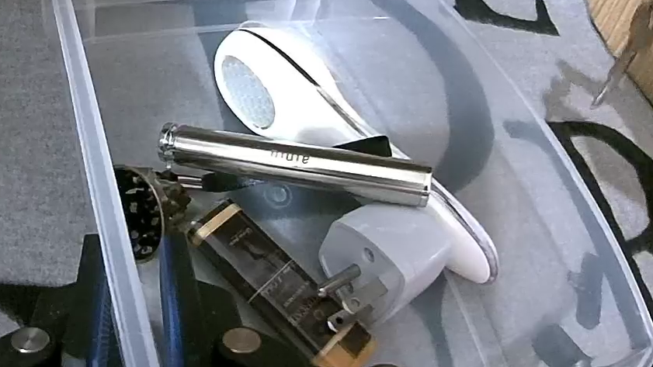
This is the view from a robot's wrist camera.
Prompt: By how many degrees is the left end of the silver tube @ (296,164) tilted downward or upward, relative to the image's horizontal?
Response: Up by 10 degrees.

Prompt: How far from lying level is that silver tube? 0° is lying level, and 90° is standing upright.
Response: 10 degrees.

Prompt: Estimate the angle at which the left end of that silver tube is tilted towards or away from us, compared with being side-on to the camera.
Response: Towards by 1 degree.

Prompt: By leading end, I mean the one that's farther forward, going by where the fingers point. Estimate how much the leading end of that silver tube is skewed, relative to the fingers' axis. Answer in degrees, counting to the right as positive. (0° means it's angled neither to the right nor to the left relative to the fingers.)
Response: -69

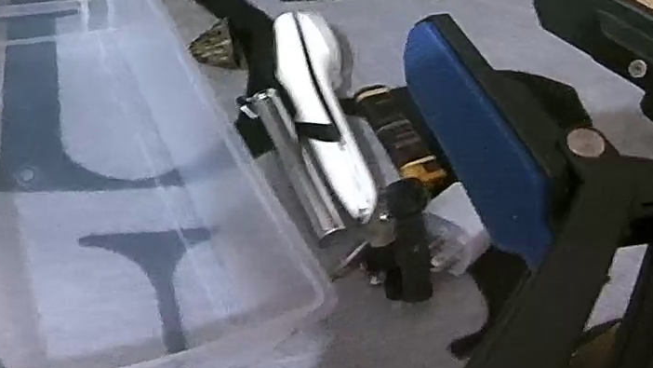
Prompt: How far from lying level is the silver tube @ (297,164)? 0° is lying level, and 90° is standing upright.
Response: 2 degrees.

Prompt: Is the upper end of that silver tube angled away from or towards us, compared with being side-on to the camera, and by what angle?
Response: Away by 28 degrees.

